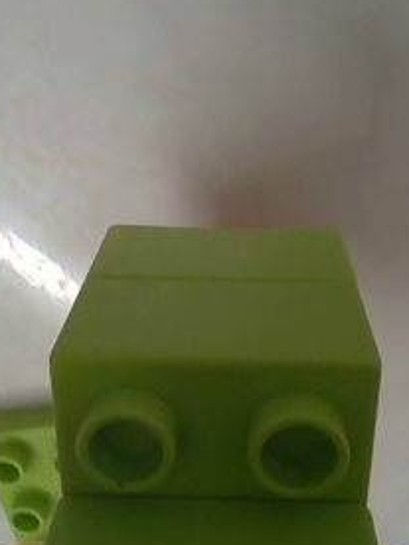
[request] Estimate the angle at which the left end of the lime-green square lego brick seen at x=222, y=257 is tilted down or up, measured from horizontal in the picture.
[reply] 2 degrees up
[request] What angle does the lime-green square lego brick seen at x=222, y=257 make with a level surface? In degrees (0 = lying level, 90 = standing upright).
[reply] 2 degrees
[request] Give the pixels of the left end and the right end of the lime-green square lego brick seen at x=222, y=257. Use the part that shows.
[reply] x=90, y=253 and x=355, y=261
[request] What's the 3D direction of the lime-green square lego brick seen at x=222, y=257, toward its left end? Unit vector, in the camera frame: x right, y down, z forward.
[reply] (-1.00, -0.03, 0.01)
